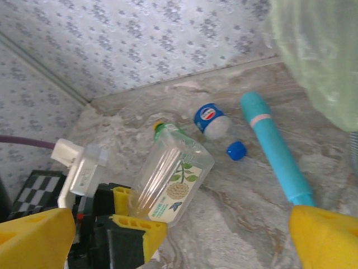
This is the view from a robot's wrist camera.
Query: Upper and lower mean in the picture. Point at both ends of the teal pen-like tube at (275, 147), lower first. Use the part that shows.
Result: (305, 209) and (247, 92)
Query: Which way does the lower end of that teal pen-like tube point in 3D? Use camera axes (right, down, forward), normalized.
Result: [0.15, 0.79, -0.60]
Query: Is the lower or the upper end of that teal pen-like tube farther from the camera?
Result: The upper end
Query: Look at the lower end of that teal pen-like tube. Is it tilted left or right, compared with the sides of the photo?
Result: Right
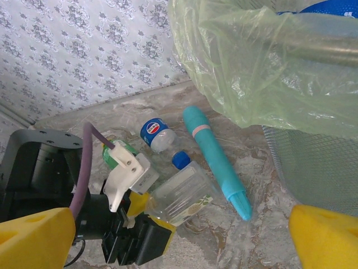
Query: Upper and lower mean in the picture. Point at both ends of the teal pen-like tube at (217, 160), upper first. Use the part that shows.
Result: (187, 107) and (249, 219)
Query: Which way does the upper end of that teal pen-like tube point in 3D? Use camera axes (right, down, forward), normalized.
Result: [-0.33, -0.71, 0.62]
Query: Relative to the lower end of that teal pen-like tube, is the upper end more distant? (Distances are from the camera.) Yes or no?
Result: Yes
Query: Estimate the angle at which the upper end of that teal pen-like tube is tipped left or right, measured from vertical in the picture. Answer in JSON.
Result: {"direction": "left", "degrees": 29}
